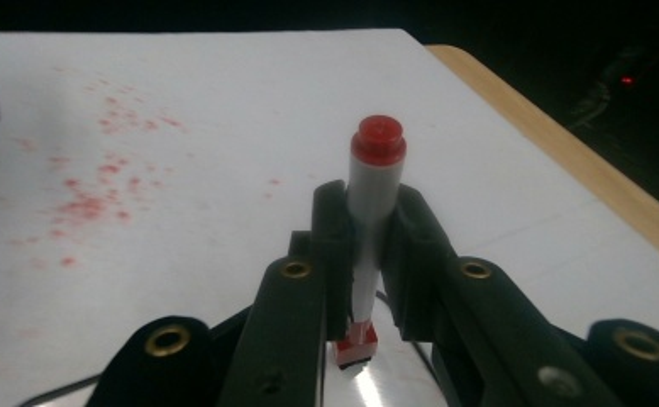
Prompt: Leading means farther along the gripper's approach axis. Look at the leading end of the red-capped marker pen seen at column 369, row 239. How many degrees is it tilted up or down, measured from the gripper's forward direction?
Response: down by 70 deg

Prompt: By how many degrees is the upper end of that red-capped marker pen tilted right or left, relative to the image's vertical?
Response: right by 4 deg

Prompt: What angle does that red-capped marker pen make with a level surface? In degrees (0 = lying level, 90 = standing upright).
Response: 75 deg

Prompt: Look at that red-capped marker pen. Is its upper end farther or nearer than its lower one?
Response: nearer

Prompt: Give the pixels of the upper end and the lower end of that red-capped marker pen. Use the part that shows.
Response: column 378, row 115 and column 360, row 370

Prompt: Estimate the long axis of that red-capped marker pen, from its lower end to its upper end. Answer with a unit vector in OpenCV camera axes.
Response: (-0.02, -0.78, -0.62)

